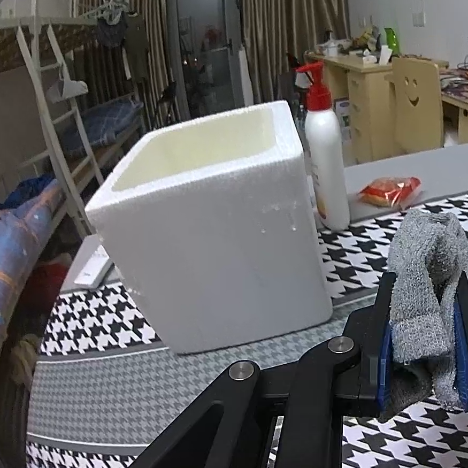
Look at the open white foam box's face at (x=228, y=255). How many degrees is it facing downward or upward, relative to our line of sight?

Downward by 37°

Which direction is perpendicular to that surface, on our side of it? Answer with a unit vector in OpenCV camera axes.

(-0.03, 0.55, -0.83)

